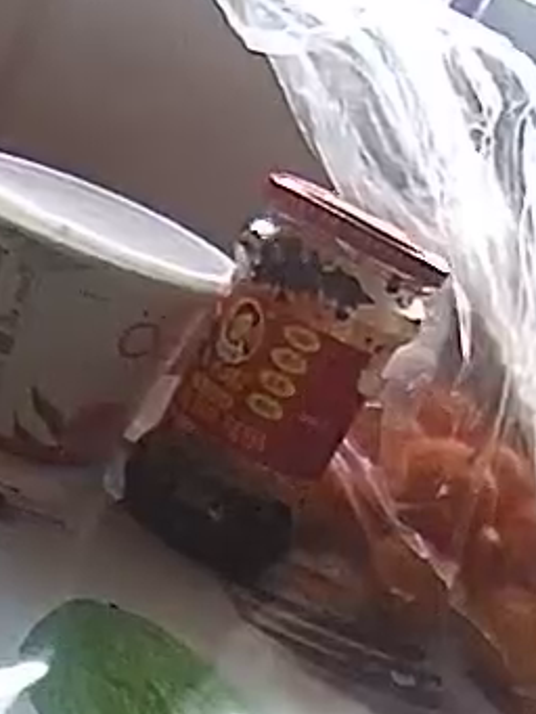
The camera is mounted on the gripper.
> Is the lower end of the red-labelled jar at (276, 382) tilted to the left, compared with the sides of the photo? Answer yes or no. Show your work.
Ends: lower (186, 559); upper (364, 208)
Result: Yes.
